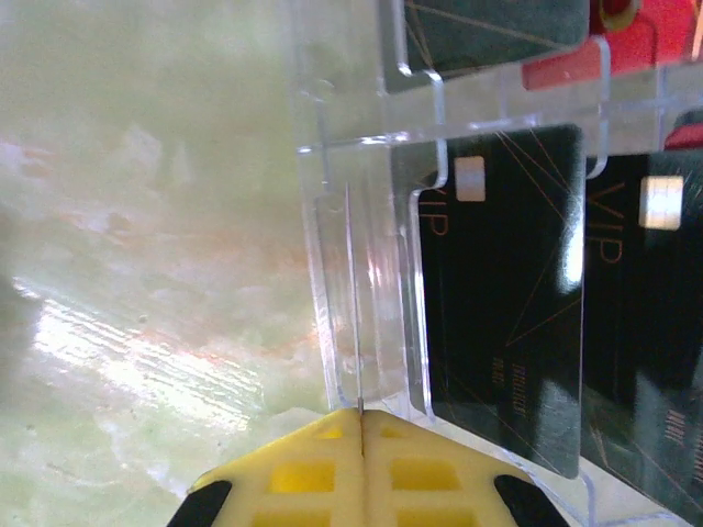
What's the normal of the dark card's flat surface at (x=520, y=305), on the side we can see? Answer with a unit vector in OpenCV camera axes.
x=-0.67, y=0.21, z=-0.71
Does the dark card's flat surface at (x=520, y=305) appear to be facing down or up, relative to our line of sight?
down
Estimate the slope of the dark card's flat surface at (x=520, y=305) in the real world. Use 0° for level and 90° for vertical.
53 degrees
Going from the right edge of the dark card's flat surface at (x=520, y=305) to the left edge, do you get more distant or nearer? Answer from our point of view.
more distant
